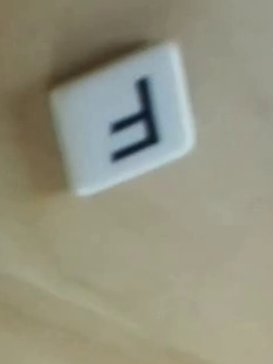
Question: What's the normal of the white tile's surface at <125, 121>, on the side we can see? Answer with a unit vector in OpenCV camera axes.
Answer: x=0.42, y=0.19, z=-0.89

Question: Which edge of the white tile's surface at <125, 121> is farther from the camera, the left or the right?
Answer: the right edge

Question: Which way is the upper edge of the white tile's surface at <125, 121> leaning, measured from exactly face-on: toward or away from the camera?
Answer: toward

